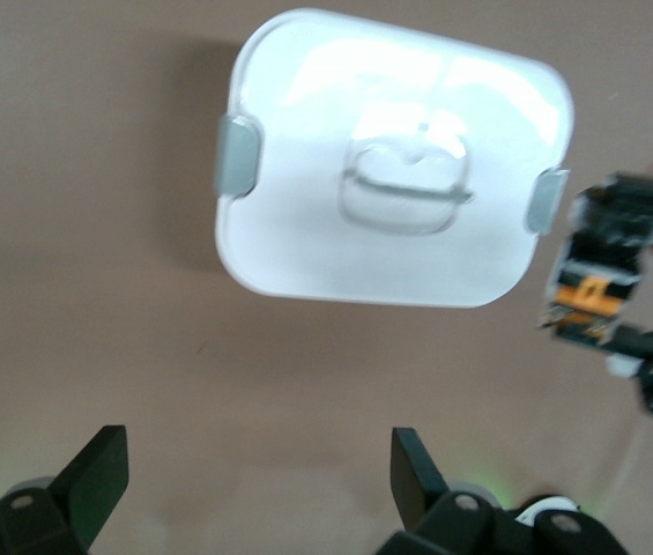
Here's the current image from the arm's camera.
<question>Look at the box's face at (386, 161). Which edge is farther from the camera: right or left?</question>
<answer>The right edge</answer>
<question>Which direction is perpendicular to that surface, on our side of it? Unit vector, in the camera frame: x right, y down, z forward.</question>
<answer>(0.30, 0.31, -0.90)</answer>
